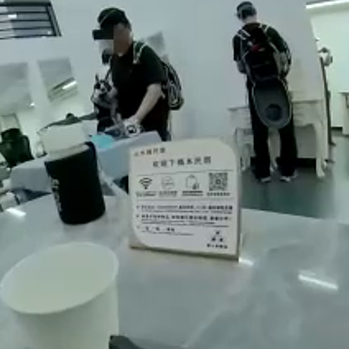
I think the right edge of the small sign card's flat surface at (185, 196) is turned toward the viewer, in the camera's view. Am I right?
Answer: yes
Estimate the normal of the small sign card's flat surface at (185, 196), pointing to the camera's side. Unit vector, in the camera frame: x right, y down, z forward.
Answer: (-0.28, -0.09, -0.96)
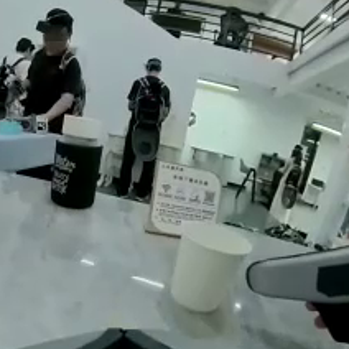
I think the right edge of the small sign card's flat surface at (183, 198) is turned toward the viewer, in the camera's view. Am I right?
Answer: no
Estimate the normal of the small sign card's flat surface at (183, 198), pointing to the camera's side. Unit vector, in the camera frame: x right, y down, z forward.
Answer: (0.32, -0.15, -0.94)
